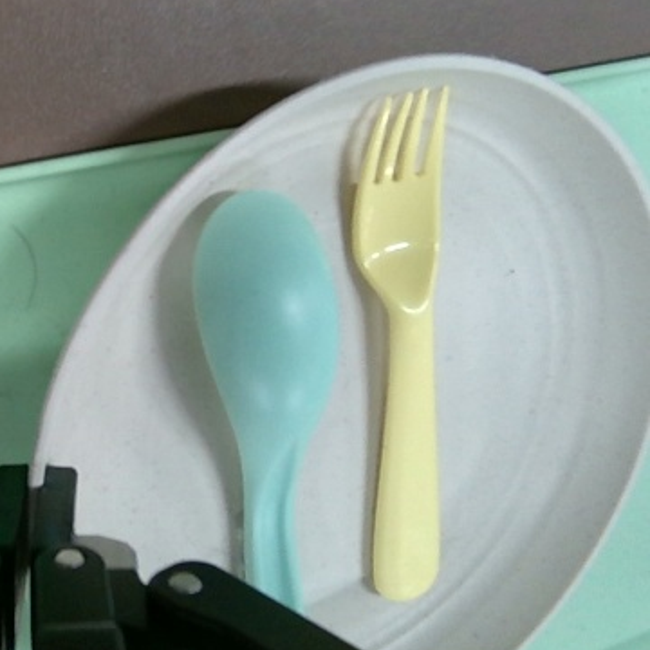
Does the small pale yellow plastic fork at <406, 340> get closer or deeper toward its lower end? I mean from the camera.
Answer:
Deeper
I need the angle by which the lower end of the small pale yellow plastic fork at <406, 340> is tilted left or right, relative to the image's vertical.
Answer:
Right by 2°
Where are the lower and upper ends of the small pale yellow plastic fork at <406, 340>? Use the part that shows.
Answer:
<413, 603> and <397, 92>
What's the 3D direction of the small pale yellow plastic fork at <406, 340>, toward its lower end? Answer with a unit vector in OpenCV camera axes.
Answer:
(0.05, 0.92, 0.39)
